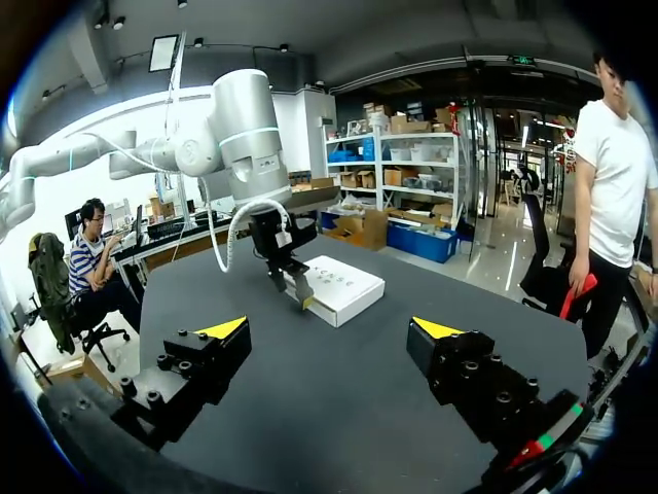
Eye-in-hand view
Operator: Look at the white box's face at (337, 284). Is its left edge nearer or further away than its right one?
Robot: further away
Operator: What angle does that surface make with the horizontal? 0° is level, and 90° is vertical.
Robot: 1 degree
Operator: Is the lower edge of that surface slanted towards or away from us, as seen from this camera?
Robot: towards
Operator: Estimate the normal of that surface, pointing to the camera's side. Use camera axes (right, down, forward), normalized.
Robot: x=-0.09, y=-0.93, z=-0.36
